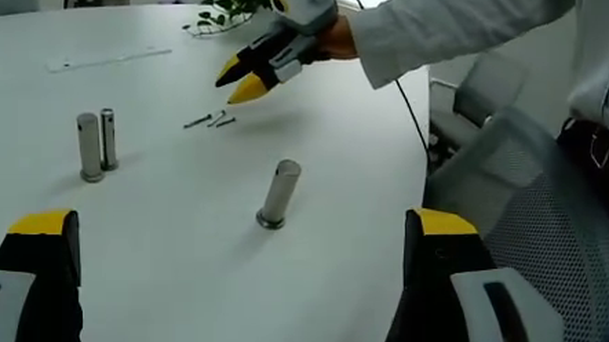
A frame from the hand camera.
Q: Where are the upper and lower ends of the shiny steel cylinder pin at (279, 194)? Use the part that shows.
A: (292, 160) and (266, 228)
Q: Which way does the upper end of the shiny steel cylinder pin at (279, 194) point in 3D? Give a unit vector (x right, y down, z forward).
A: [0.30, -0.78, -0.55]
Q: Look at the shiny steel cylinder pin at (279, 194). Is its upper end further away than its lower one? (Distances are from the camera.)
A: Nope.
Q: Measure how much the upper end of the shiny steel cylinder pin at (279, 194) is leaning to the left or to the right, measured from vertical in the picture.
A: To the right by 21 degrees.
